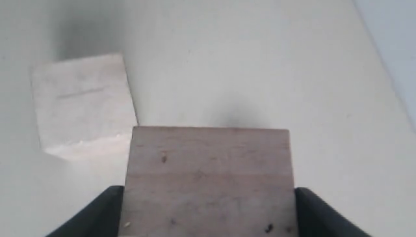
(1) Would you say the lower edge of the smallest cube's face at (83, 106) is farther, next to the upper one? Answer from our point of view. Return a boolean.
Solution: False
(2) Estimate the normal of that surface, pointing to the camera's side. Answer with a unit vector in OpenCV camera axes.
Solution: (0.13, -0.29, -0.95)
